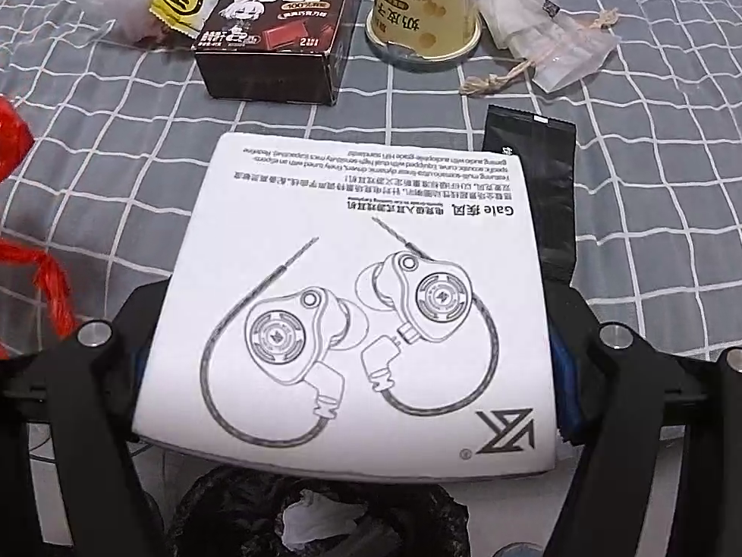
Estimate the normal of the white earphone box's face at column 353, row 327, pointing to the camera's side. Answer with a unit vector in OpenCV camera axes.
(0.06, -0.43, -0.90)
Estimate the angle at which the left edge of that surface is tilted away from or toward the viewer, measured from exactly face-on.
2 deg toward.
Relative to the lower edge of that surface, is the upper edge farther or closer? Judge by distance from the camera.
Farther.
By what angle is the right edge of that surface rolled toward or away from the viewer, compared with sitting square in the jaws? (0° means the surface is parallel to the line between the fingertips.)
2 deg away.
